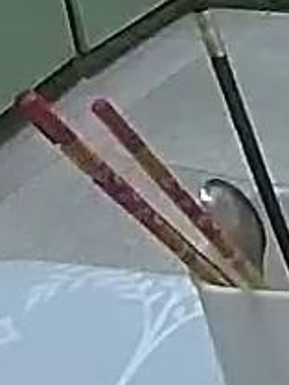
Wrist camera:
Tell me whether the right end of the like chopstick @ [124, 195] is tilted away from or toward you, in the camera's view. Away.
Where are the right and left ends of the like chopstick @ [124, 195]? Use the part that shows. [230, 292] and [21, 96]
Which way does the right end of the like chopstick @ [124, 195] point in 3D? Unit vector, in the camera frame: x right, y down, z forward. (0.61, 0.58, 0.53)
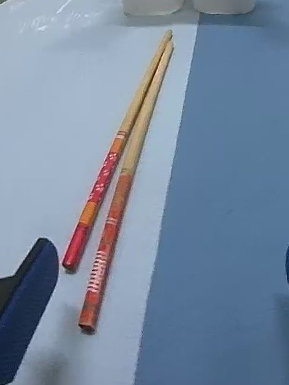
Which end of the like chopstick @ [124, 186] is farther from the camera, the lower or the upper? Upper.
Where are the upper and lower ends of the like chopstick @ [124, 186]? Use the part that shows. [168, 40] and [83, 332]
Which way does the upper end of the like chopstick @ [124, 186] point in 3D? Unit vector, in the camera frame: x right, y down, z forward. (0.18, -0.74, 0.65)
